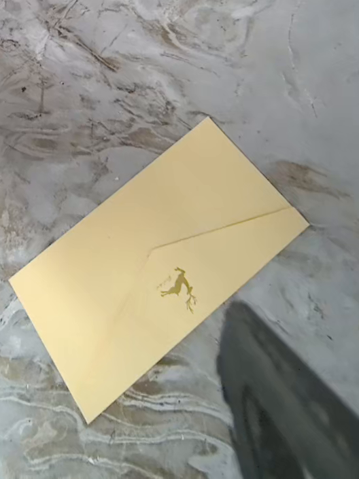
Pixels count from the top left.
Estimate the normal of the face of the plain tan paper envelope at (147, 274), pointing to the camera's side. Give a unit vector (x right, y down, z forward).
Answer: x=0.10, y=-0.16, z=-0.98
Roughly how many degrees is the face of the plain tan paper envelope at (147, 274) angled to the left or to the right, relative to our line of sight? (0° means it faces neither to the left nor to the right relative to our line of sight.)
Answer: 2 degrees to the right
